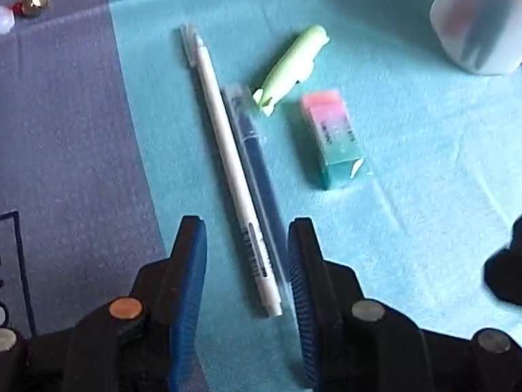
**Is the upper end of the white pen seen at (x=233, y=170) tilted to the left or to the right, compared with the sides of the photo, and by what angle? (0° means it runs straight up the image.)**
To the left by 16 degrees.

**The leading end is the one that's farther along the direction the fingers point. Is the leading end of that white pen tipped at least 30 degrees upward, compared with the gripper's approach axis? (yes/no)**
Yes.

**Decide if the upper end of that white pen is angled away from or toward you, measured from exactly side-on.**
Away from me.

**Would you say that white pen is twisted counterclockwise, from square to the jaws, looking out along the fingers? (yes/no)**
Yes.

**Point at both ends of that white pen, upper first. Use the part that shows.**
(x=193, y=24) and (x=276, y=316)

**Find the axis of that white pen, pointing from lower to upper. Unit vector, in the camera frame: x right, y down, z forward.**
x=-0.28, y=-0.91, z=0.32

